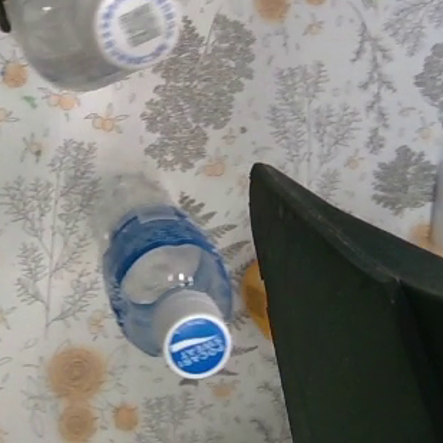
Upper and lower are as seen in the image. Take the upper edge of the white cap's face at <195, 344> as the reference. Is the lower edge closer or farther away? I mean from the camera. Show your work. Normal (right, down, forward): (0.31, 0.24, -0.92)
Result: farther away
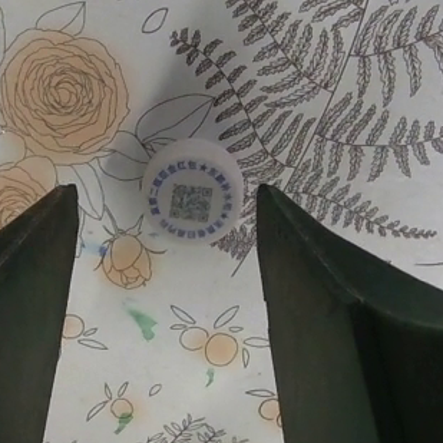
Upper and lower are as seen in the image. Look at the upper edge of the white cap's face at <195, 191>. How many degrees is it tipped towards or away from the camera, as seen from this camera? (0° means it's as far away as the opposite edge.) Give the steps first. Normal (right, down, forward): (0.02, 0.42, -0.91)
Result: towards the camera by 22°
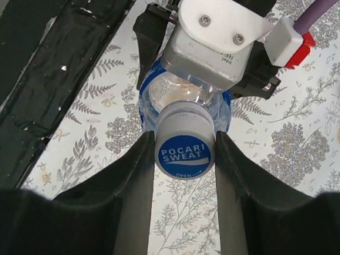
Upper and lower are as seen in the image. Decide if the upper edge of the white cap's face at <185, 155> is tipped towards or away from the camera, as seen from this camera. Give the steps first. Normal (right, down, forward): (-0.06, 0.48, -0.88)
Result: towards the camera
